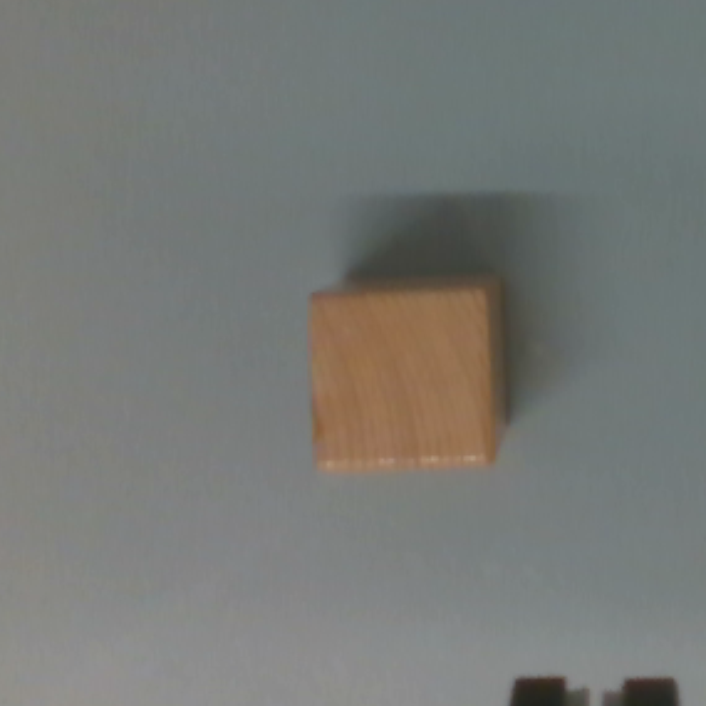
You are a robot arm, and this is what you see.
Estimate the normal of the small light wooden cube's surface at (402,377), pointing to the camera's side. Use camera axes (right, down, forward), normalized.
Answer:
[-0.18, 0.13, -0.97]
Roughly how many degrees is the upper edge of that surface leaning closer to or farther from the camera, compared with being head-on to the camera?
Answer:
Closer by 9 degrees
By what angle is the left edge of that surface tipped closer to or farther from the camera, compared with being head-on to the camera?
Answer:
Farther by 9 degrees
